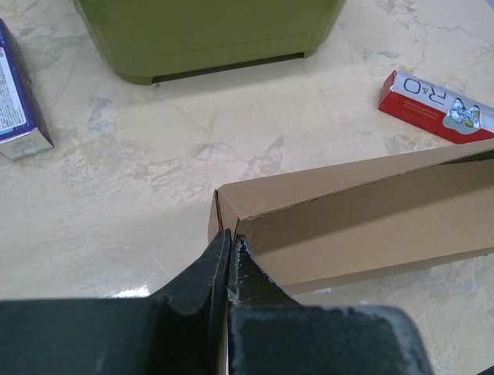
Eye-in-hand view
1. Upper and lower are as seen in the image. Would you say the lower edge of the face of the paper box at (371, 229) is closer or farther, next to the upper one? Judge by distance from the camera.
Closer.
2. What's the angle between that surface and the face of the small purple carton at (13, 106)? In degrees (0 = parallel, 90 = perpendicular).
10 degrees.
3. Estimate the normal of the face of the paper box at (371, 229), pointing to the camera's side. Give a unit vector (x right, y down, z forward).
[0.02, -0.52, -0.85]
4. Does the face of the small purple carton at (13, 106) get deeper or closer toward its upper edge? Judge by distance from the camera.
Deeper.
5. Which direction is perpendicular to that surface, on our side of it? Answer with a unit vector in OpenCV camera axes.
[0.10, -0.38, -0.92]
